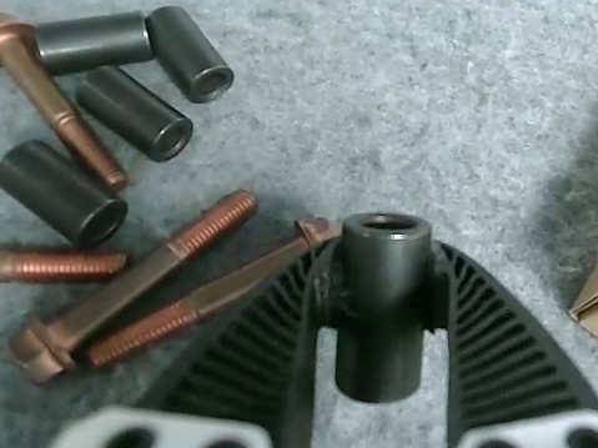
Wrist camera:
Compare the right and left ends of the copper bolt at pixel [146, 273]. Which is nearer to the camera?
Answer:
The left end.
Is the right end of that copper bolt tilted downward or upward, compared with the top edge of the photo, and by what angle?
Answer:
36° upward.
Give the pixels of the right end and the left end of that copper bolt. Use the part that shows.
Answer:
[253, 195] and [19, 366]
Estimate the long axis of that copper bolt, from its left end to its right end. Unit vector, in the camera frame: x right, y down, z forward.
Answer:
[0.71, -0.59, 0.39]
